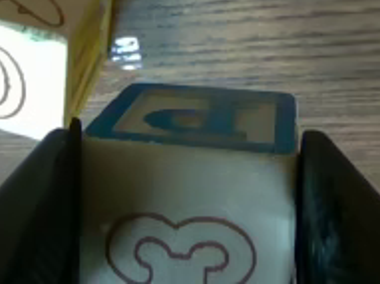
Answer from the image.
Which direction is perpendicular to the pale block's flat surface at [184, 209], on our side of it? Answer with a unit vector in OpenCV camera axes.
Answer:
x=-0.15, y=0.40, z=-0.90
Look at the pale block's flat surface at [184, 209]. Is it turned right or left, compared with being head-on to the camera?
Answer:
left
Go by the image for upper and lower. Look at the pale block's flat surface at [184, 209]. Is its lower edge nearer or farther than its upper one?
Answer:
farther
